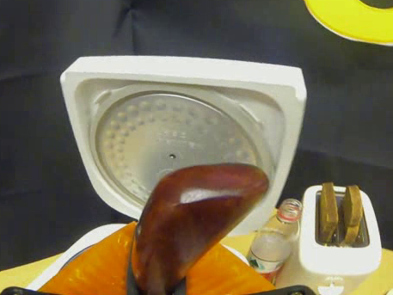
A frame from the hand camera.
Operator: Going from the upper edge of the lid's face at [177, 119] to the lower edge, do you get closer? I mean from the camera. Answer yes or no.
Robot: No
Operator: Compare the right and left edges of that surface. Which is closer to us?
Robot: Right
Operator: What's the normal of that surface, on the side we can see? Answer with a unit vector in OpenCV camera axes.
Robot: [-0.26, 0.61, -0.75]
